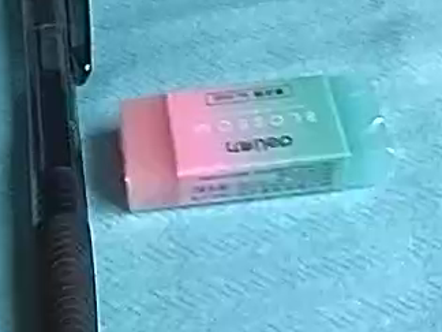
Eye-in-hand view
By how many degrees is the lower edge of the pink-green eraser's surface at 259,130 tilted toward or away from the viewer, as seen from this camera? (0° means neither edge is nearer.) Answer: toward by 39 degrees
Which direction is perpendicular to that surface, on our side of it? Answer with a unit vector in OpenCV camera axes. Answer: (0.02, -0.59, -0.81)
